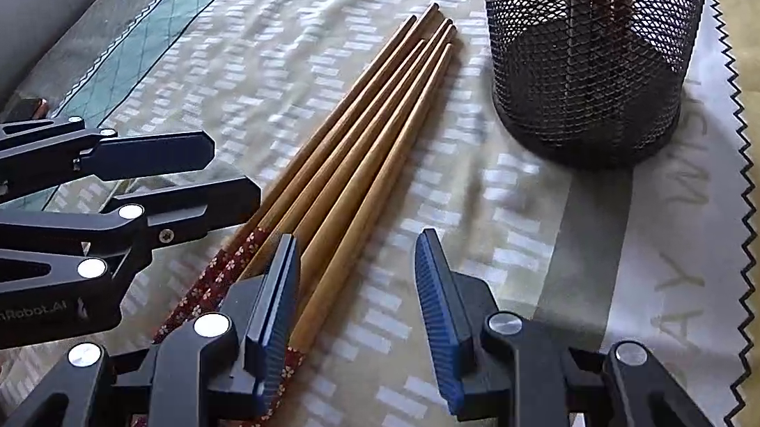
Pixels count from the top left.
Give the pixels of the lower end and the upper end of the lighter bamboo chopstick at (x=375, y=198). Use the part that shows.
(x=294, y=349) and (x=452, y=44)
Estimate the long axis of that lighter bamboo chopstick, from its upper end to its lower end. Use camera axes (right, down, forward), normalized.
(-0.42, 0.84, -0.35)
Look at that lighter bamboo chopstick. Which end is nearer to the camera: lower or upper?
lower
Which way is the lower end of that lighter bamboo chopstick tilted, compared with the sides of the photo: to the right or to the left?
left
